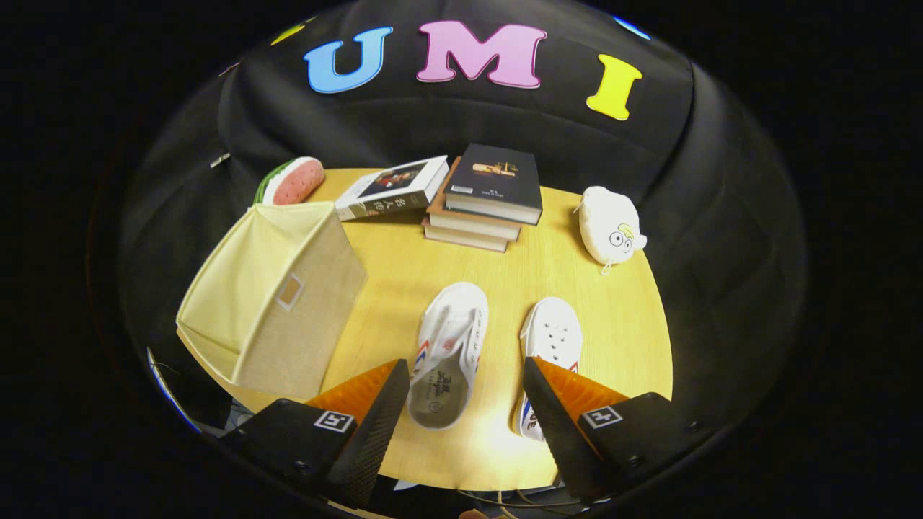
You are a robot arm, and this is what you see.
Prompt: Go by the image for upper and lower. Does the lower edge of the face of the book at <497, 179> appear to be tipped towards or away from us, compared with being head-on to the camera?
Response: towards us

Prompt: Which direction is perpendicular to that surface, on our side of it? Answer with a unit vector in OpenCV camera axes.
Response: (0.05, -0.62, -0.78)

